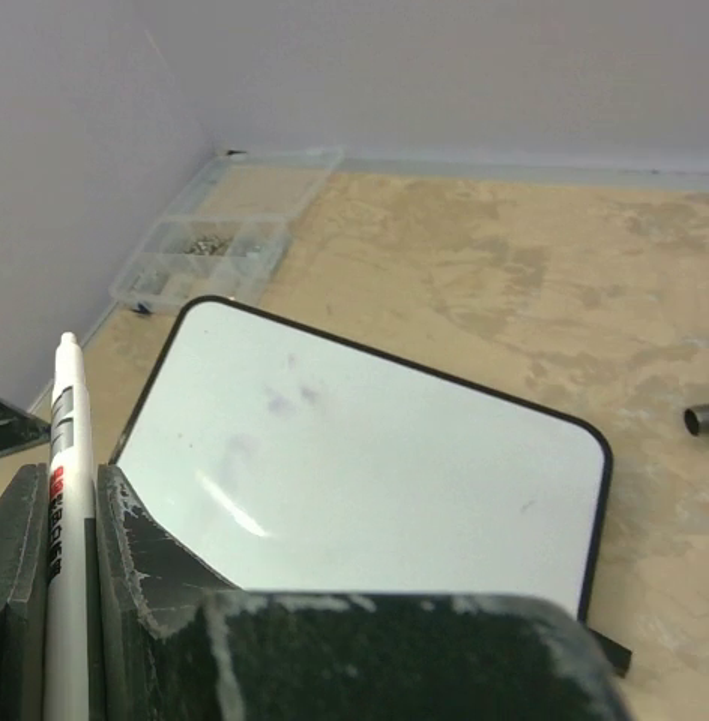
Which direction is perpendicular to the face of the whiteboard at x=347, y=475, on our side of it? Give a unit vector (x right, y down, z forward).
x=0.25, y=-0.43, z=-0.87
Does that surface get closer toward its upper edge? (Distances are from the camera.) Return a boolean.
false
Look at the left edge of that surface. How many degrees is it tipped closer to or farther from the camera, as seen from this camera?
closer to the camera by 15 degrees
